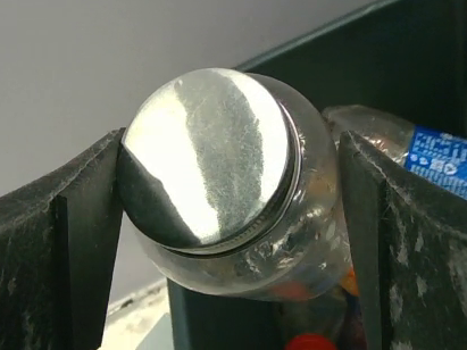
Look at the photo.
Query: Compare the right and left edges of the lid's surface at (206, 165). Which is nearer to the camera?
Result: the right edge
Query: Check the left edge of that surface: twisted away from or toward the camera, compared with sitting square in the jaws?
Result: away from the camera
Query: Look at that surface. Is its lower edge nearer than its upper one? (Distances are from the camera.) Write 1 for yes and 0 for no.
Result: 1
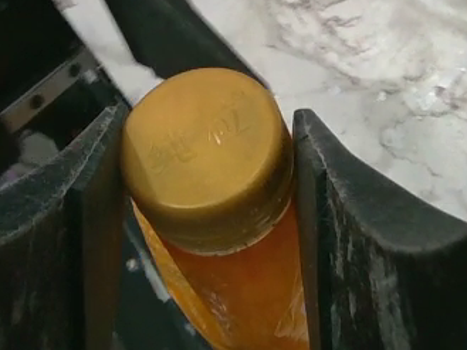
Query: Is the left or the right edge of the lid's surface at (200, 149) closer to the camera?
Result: the right edge
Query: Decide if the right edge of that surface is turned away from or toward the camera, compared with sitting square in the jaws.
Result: toward the camera
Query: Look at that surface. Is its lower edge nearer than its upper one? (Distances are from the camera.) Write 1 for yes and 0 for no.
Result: 1
